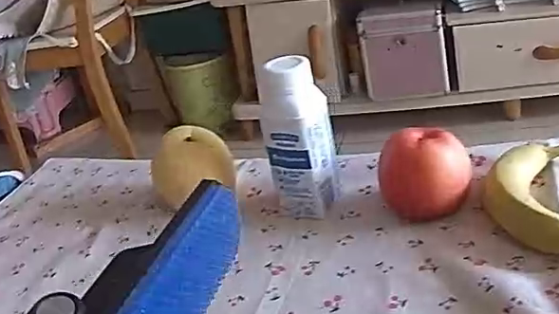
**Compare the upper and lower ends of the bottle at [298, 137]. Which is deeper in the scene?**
Lower.

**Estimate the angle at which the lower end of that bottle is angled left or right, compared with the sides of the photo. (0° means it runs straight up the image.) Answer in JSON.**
{"direction": "right", "degrees": 9}

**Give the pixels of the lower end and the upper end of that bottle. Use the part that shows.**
[312, 218] and [286, 55]

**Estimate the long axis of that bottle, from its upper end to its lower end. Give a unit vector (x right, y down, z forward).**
x=0.15, y=0.91, z=0.39

